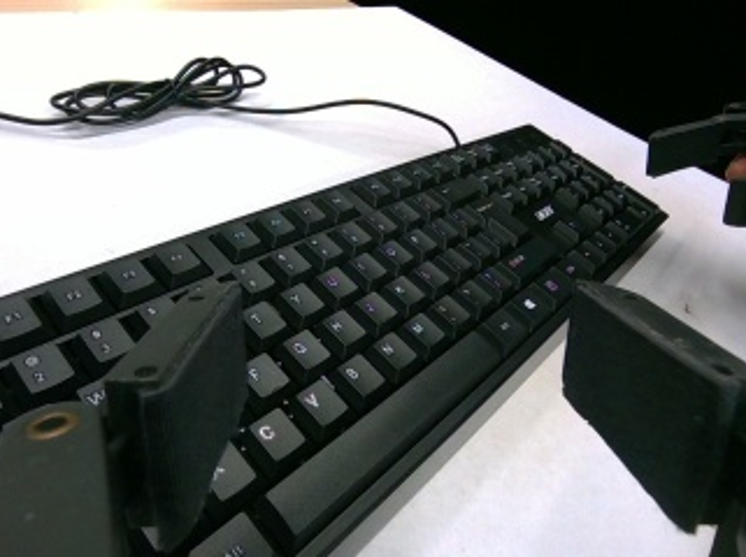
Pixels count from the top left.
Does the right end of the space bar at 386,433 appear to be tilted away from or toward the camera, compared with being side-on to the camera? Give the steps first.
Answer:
Ends: right 490,342; left 273,532
Axis, left to right (right, down, forward): (0.66, -0.36, 0.66)
Result: Away.
